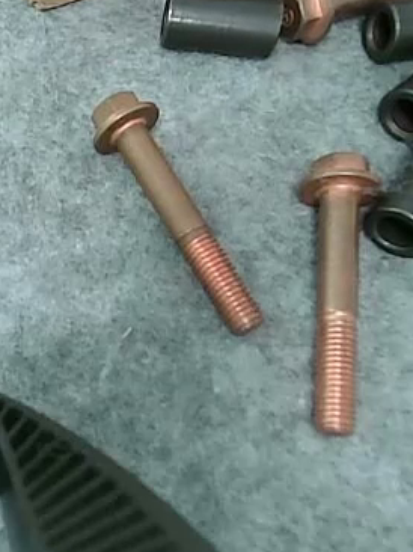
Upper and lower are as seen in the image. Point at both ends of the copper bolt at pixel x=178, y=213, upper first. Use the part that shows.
x=107, y=98 and x=251, y=330

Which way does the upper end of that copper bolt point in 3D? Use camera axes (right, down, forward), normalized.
(-0.50, -0.84, 0.19)

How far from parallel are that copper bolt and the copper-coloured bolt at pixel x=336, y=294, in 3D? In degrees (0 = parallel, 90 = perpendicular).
35°

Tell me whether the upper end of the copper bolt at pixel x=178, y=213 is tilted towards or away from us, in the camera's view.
away

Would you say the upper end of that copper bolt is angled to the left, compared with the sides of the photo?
yes

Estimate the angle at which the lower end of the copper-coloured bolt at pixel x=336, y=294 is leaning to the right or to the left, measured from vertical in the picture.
1° left

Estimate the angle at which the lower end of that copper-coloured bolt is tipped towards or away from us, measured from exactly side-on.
21° towards

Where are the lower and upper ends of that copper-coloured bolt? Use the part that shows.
x=334, y=435 and x=339, y=153

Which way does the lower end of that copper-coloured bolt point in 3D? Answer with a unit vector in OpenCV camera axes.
(-0.07, 0.93, -0.36)

